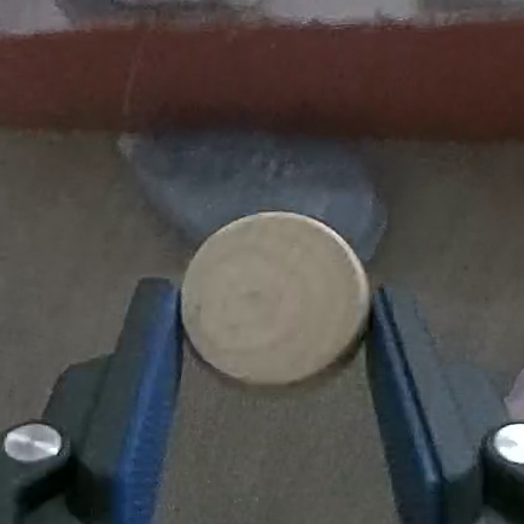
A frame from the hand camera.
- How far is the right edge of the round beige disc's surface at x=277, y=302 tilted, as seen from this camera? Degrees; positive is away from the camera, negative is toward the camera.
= -5
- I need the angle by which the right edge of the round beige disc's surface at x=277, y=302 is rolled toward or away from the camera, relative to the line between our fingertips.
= 6° toward the camera
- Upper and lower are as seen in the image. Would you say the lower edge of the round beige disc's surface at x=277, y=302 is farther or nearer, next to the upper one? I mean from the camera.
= Nearer
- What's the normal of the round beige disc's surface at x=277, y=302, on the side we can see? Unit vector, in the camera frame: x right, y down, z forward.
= x=-0.11, y=-0.39, z=-0.92
